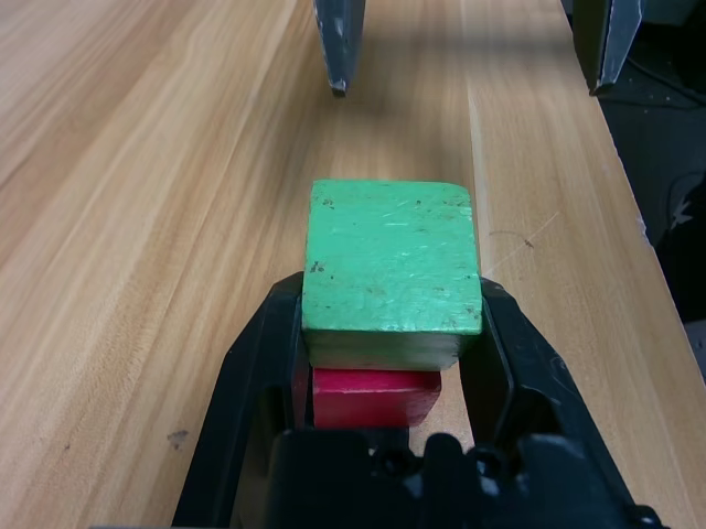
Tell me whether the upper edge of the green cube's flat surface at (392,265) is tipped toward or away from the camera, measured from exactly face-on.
away
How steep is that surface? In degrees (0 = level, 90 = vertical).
10°
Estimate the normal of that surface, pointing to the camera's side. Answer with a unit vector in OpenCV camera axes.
x=0.03, y=-0.46, z=-0.89
